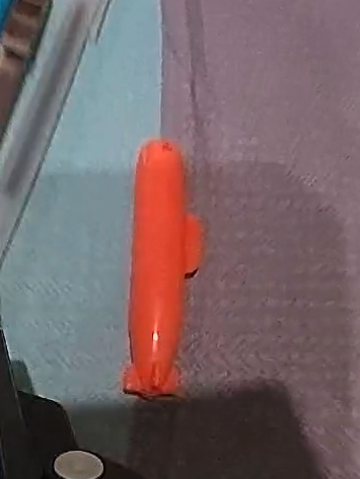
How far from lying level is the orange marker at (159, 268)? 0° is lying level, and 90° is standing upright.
2°
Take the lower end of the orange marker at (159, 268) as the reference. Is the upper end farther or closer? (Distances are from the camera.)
farther
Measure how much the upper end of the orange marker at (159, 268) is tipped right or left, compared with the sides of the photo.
right by 2°
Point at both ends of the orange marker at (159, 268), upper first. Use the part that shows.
(162, 139) and (151, 397)
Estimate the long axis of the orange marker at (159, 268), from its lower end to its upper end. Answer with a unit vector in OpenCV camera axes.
x=0.01, y=-0.92, z=0.38
